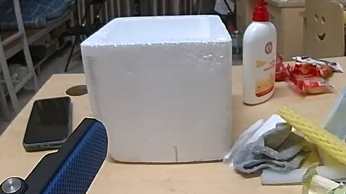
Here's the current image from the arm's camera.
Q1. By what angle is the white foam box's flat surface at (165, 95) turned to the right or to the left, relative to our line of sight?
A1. Left by 5°

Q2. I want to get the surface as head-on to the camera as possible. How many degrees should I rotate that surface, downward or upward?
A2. Turn it up by 25°

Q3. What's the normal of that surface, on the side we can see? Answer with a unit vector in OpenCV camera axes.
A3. (-0.05, 0.42, -0.91)

